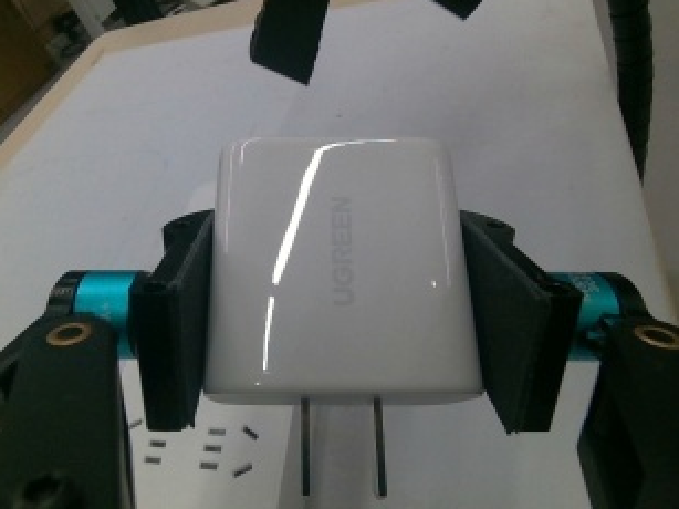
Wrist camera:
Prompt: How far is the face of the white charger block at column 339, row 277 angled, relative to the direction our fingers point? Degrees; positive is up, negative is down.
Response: 39

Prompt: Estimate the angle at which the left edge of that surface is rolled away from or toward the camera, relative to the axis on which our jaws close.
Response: 2° away.

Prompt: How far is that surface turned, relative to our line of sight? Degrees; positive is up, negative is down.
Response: 17

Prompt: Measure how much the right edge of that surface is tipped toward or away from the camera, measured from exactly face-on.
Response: 4° away.

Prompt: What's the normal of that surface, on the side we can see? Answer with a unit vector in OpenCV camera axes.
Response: [0.06, -0.34, -0.94]

